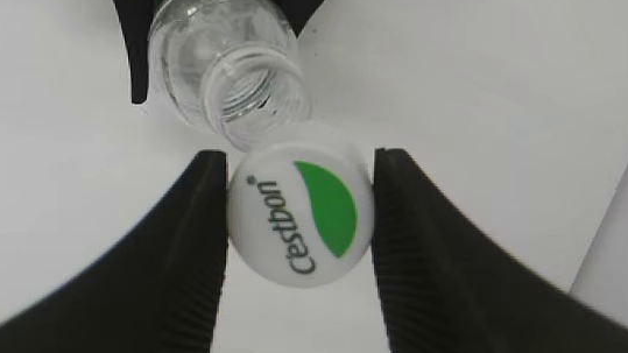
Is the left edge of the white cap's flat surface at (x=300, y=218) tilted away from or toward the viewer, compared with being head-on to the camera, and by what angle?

Away by 6°

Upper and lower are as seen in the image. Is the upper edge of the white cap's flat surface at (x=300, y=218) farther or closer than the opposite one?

Closer

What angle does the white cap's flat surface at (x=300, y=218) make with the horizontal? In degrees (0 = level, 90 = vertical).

22°

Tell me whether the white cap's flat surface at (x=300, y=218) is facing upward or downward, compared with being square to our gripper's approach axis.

Up

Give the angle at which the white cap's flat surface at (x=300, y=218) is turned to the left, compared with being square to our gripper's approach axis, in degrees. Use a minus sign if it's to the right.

7

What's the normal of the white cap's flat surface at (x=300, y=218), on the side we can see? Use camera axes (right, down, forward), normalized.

(-0.07, 0.42, -0.91)

